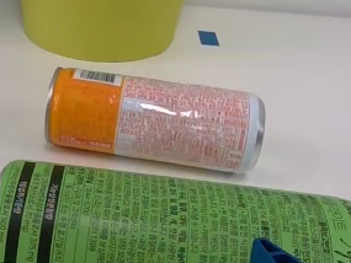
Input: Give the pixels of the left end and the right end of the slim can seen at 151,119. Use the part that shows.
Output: 47,102 and 262,138
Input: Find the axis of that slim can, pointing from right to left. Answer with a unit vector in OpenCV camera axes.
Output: x=-0.98, y=-0.17, z=-0.07
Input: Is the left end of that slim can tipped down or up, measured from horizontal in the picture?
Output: Up.
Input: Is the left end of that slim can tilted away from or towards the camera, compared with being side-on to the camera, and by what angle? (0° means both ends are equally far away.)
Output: Towards the camera by 1°.
